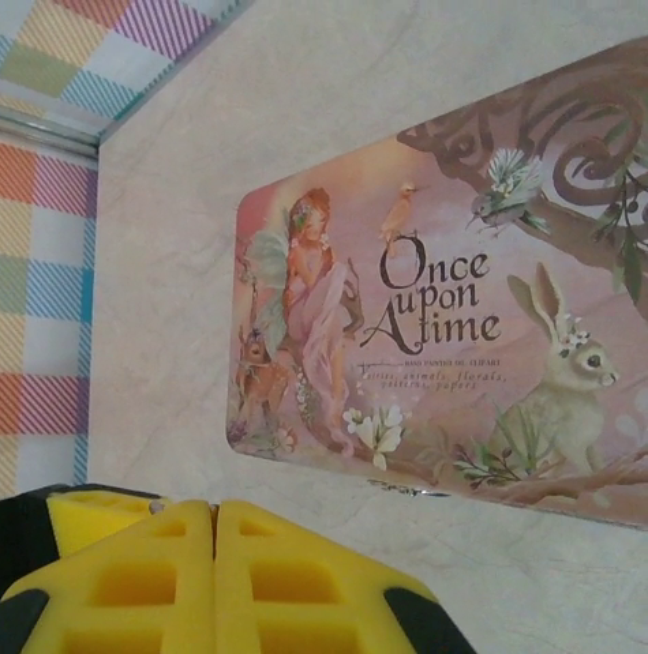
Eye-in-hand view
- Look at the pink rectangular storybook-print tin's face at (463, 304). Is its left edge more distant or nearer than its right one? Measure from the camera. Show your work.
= Normal (right, down, forward): (-0.66, -0.10, -0.74)
Result: more distant
